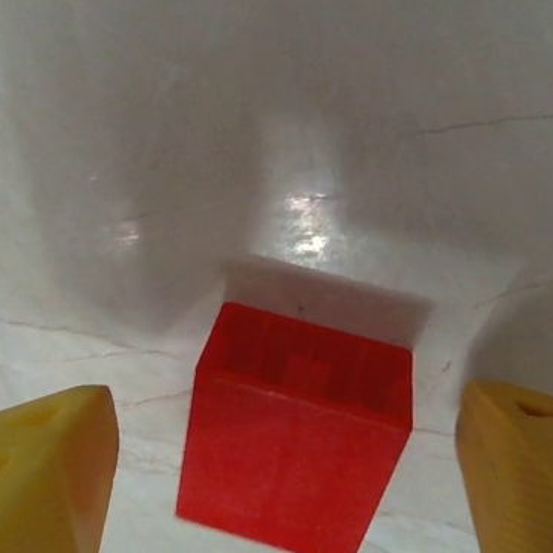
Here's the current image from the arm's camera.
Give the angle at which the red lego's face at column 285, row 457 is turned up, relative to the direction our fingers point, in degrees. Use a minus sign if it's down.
-2
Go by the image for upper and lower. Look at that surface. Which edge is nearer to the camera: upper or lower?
the upper edge
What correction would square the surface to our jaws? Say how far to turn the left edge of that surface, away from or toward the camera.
turn it toward the camera by 11°
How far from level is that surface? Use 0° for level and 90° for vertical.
1°
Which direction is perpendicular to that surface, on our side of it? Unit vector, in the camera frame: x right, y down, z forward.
(-0.20, 0.58, -0.79)
